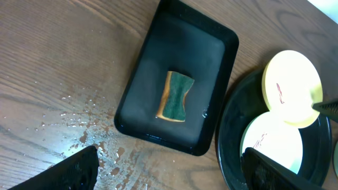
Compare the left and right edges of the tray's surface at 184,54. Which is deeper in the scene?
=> Right.
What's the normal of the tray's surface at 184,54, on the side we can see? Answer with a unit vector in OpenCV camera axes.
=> x=0.29, y=-0.06, z=-0.95
